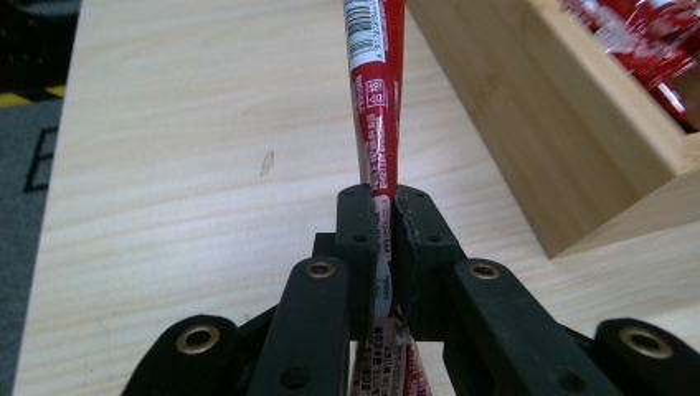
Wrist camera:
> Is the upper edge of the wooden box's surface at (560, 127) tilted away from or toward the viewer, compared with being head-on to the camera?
Toward
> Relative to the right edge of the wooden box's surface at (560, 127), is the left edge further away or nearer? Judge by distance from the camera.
Further away
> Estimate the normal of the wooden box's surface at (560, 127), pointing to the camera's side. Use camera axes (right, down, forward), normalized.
(-0.97, 0.21, -0.15)
